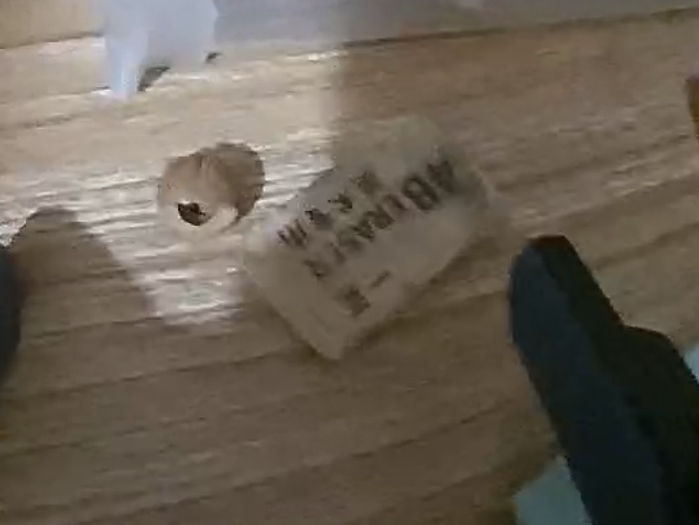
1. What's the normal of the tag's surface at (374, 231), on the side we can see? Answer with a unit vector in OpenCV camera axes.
(0.25, -0.32, -0.91)
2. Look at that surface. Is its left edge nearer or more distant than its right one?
nearer
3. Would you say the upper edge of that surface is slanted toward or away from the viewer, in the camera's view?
away
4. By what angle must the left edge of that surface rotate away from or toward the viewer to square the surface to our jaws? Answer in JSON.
{"turn": "away", "degrees": 8}
